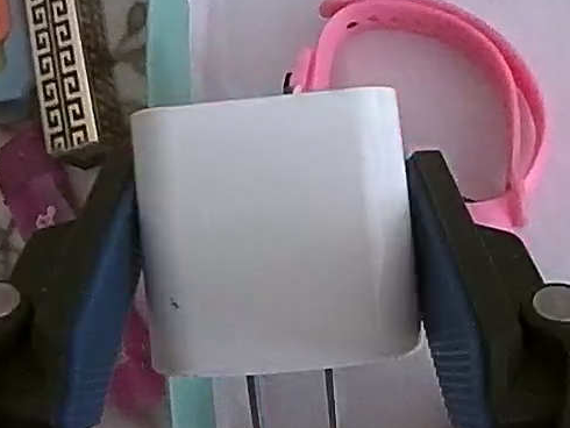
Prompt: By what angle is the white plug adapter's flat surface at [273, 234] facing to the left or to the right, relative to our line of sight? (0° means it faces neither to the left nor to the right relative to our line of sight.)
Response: 4° left

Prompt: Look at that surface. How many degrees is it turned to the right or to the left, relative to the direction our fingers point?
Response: 5° left

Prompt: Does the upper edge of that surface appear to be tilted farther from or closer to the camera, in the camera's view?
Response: closer

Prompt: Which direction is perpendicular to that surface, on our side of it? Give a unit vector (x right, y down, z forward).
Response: [-0.04, 0.19, -0.98]

